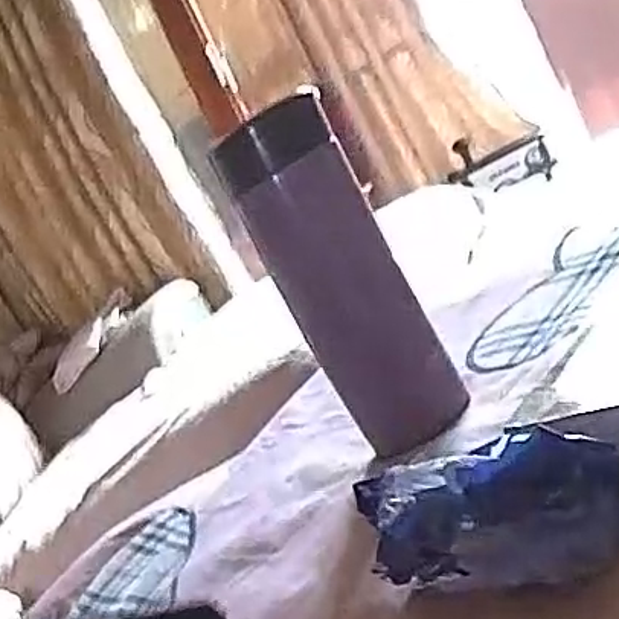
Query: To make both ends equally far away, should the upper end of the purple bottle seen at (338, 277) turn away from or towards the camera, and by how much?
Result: turn it 4 degrees away from the camera
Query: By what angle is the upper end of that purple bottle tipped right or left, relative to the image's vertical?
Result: 27 degrees left
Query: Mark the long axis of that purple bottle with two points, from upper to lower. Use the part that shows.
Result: (259, 111) and (426, 441)
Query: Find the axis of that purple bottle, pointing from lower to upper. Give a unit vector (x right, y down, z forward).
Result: x=-0.50, y=-0.86, z=-0.09
